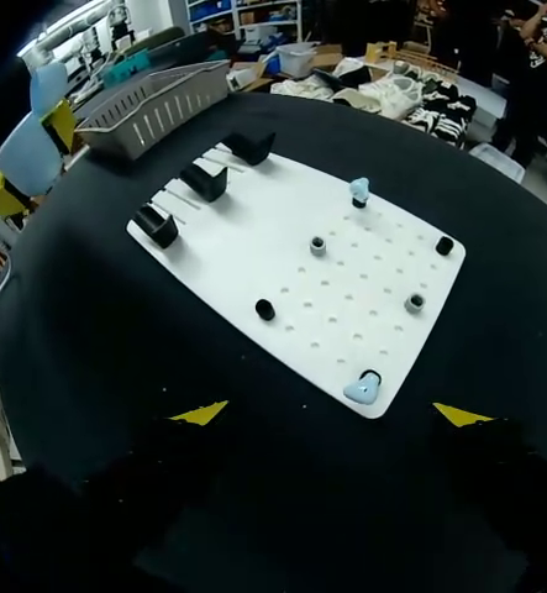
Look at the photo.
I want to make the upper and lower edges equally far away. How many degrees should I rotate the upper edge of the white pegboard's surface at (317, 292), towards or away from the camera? turn it towards the camera by 25 degrees
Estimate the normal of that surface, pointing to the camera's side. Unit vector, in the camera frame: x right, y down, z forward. (-0.19, -0.40, -0.90)
